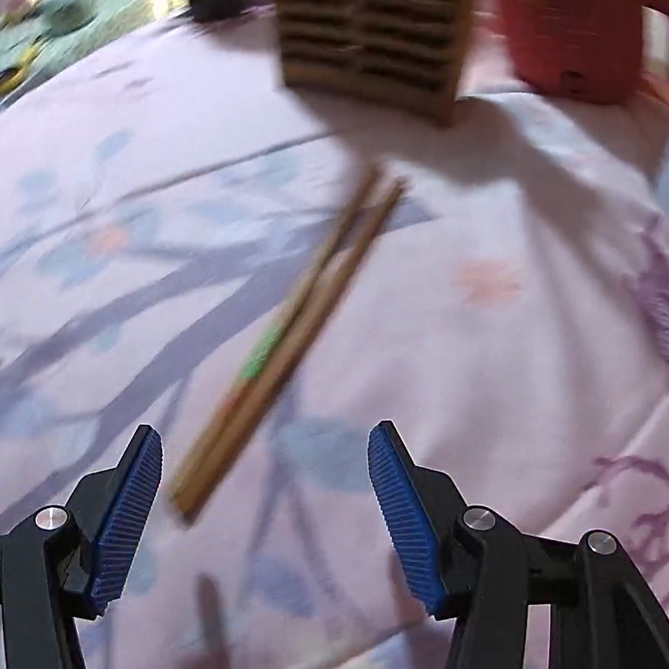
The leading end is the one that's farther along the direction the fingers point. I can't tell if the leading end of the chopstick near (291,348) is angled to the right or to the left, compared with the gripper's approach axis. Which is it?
Right
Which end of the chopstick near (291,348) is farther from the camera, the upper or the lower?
Upper
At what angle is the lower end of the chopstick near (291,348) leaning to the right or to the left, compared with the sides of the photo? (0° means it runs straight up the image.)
Left by 35°
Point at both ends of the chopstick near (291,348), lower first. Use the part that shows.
(173,513) and (404,181)
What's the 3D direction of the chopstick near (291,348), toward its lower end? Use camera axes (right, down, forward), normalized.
x=-0.47, y=0.73, z=-0.50
